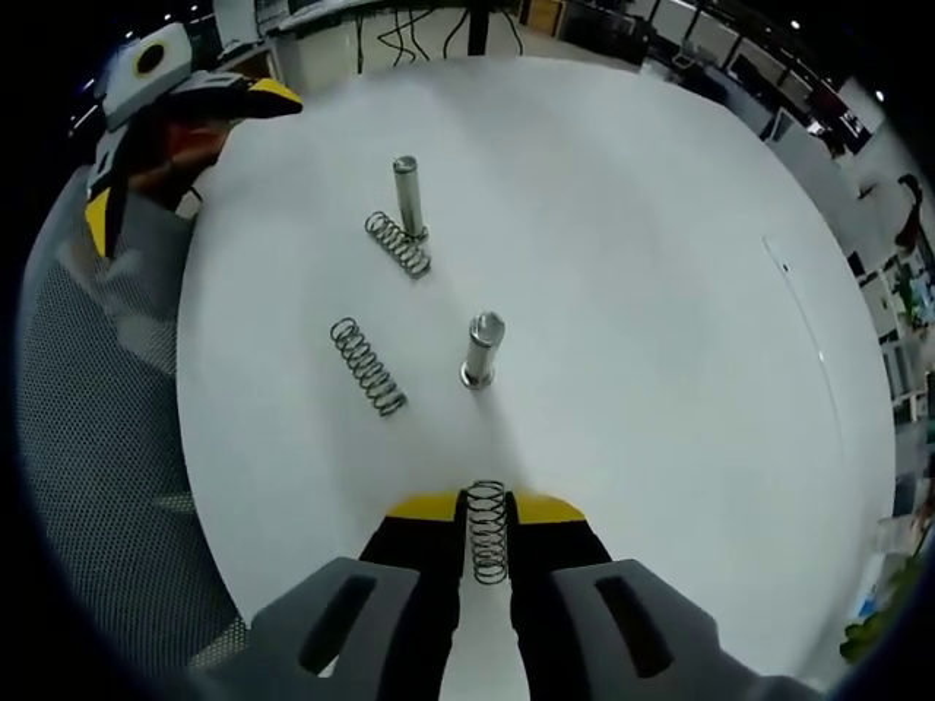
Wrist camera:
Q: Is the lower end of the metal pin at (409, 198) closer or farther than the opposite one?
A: farther
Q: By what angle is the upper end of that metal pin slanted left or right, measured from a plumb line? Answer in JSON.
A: {"direction": "none", "degrees": 0}
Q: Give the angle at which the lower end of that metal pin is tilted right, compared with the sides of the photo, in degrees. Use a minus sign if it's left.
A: 8
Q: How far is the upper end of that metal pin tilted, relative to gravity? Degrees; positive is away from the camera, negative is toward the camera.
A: -2
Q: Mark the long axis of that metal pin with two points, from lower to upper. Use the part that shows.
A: (416, 241) and (403, 156)
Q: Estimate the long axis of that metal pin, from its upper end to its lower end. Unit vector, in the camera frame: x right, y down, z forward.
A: x=-0.04, y=0.31, z=0.95
